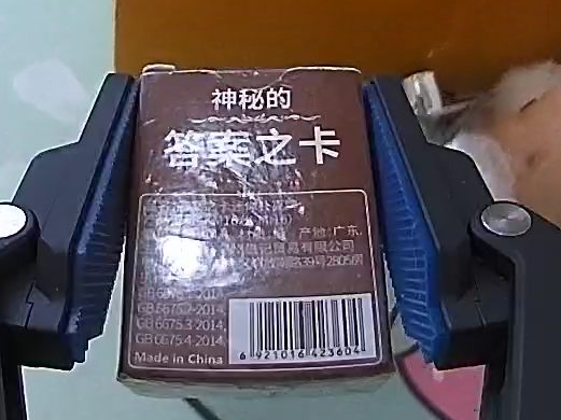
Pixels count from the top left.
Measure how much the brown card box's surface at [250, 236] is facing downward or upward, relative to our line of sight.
18° up
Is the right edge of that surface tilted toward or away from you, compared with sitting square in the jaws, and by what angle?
3° toward
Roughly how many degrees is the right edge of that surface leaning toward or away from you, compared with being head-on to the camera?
2° toward
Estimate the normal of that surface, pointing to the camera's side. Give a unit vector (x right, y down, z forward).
(0.00, -0.34, -0.94)
